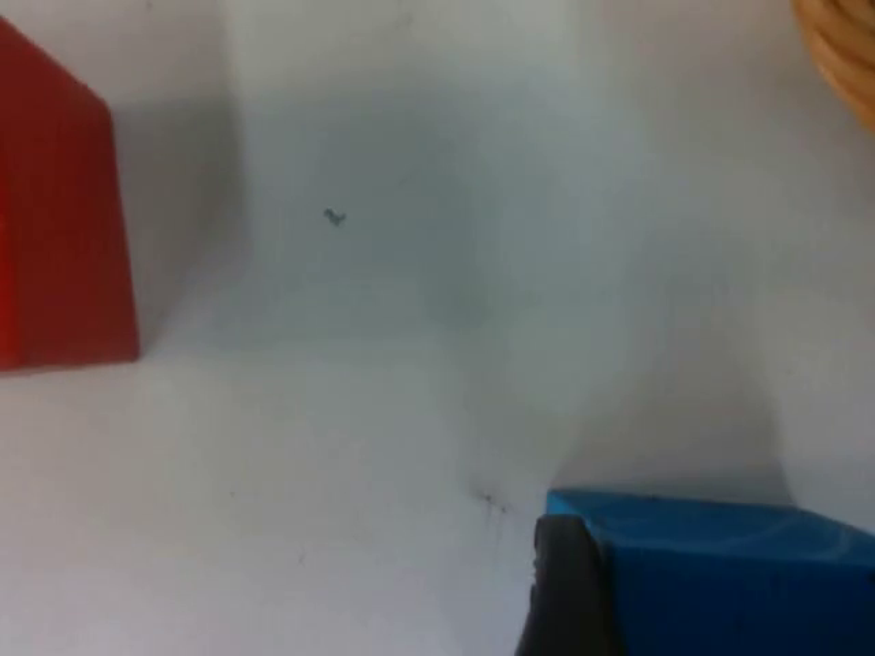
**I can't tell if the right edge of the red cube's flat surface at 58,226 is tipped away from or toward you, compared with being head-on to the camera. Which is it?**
away

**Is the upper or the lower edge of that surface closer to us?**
lower

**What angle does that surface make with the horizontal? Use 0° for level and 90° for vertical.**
89°

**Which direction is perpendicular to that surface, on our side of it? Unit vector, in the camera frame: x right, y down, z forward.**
x=0.99, y=-0.09, z=0.07

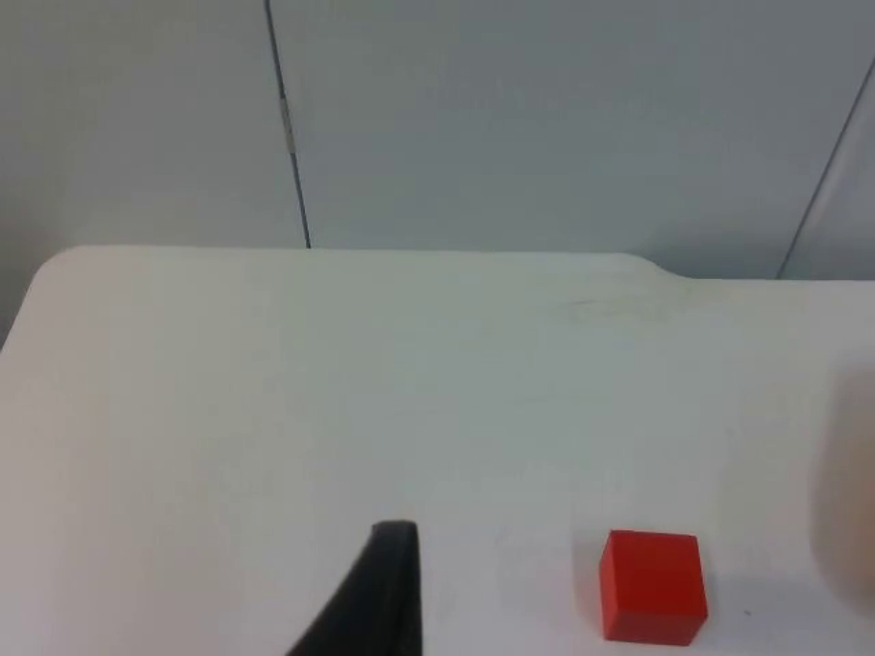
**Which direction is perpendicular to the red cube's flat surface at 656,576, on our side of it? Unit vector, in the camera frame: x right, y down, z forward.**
x=-0.02, y=-0.66, z=-0.75

